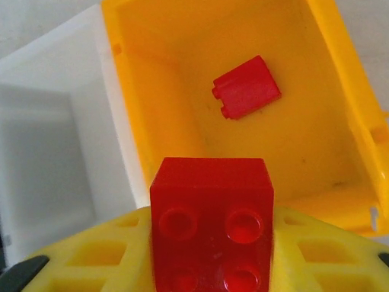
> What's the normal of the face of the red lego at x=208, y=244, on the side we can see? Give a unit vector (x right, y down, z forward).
x=-0.08, y=0.26, z=-0.96
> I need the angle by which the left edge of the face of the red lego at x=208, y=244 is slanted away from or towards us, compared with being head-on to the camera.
2 deg away from us
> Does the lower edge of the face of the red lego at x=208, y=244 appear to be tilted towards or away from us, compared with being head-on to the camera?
away from us
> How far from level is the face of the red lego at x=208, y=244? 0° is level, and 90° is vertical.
22 deg
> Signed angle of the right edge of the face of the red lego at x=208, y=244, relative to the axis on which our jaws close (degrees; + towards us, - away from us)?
2
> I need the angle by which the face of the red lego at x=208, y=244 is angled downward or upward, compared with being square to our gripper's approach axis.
18 deg upward
